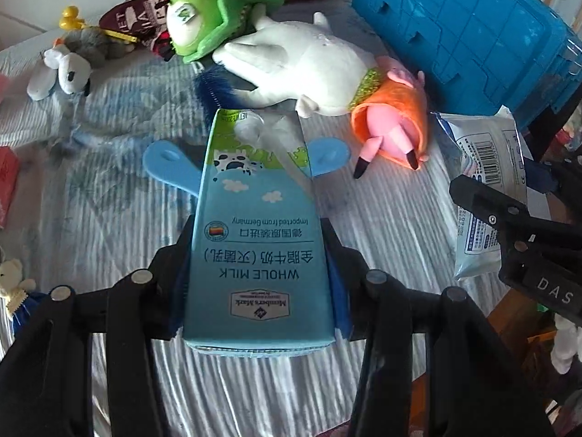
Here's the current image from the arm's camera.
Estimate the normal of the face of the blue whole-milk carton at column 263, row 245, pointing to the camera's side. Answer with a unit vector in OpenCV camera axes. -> [0.11, -0.52, -0.84]
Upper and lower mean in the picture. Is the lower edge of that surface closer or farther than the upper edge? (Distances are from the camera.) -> closer
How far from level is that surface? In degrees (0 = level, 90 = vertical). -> 11°
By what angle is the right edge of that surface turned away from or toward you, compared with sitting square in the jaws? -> 0°
